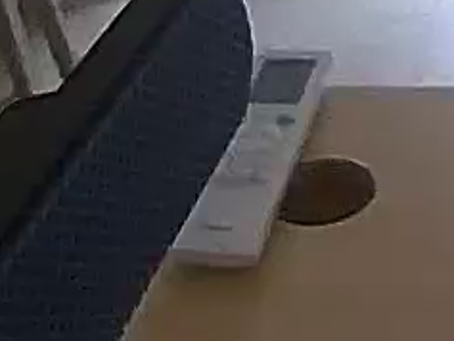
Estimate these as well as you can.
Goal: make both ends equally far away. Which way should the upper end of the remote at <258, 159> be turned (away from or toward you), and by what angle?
turn it 50° toward me
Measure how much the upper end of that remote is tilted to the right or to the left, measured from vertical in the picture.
22° to the right
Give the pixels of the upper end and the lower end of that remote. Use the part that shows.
<307, 43> and <212, 274>
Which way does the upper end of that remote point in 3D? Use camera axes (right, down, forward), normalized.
x=0.29, y=-0.61, z=0.74
